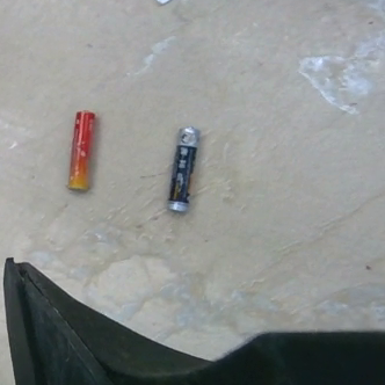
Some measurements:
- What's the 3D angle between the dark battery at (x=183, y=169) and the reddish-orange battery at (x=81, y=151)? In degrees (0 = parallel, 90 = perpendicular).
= 4°.
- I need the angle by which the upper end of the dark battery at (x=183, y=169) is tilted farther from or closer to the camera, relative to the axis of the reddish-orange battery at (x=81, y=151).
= Farther by 1°.
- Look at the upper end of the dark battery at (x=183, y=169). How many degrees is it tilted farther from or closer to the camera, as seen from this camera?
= Farther by 6°.
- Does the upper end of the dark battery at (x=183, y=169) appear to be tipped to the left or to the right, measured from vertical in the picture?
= Right.
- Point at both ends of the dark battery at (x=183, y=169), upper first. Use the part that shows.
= (x=190, y=126) and (x=176, y=211)
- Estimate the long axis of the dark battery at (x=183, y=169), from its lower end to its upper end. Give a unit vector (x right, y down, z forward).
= [0.15, -0.99, 0.07]
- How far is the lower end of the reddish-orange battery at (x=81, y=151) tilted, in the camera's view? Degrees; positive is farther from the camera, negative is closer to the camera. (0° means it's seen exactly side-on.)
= -6
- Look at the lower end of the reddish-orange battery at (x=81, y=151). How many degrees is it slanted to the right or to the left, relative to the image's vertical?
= Left by 5°.
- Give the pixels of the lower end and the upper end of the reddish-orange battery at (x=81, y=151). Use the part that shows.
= (x=77, y=190) and (x=85, y=111)
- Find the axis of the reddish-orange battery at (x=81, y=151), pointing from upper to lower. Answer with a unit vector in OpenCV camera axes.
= [-0.09, 1.00, -0.05]
